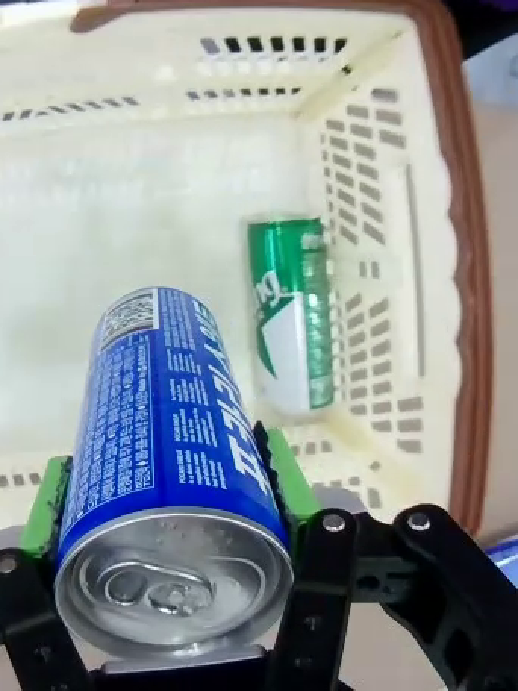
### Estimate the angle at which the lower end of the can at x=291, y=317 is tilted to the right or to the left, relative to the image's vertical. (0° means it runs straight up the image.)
6° to the right

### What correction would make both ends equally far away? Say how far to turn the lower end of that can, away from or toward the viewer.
turn it 6° toward the viewer

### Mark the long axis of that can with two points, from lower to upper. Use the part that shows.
x=299, y=415 and x=280, y=220

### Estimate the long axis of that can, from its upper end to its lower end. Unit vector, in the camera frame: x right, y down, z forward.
x=0.10, y=0.99, z=0.14

